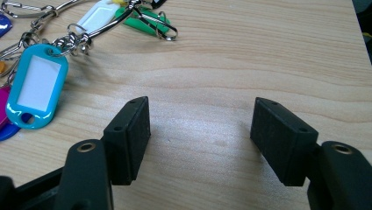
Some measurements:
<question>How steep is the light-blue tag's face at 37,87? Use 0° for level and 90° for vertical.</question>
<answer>40 deg</answer>
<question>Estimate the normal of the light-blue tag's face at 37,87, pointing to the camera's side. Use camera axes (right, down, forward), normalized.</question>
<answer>[0.23, 0.18, -0.96]</answer>
